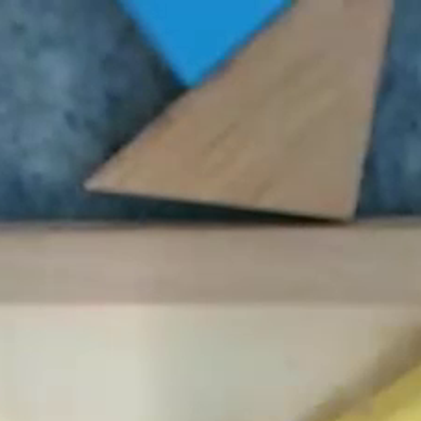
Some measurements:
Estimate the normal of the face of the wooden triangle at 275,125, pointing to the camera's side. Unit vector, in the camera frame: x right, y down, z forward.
(-0.02, 0.16, -0.99)
